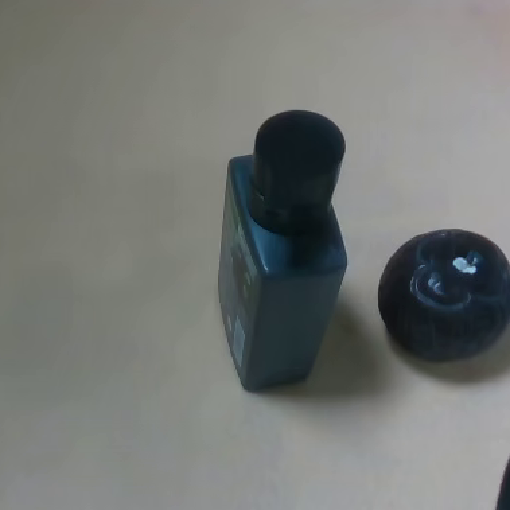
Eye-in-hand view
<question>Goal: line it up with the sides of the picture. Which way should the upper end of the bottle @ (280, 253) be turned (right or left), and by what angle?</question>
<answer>turn it 4 deg left</answer>
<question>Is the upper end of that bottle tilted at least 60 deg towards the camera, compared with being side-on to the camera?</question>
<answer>no</answer>
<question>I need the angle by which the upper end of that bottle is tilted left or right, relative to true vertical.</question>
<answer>6 deg left</answer>
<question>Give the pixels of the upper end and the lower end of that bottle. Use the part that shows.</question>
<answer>(291, 110) and (270, 392)</answer>
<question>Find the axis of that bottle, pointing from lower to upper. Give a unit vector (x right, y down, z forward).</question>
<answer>[0.03, -0.76, -0.65]</answer>
